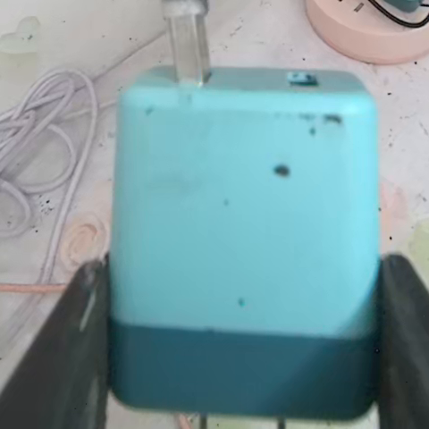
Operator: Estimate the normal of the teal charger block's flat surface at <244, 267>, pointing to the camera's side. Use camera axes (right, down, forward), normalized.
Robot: (-0.13, 0.33, -0.93)
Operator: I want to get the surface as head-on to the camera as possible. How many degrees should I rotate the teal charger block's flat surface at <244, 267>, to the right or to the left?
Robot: Turn it right by 5°.
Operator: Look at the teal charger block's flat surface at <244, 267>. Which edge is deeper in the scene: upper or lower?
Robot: Lower.
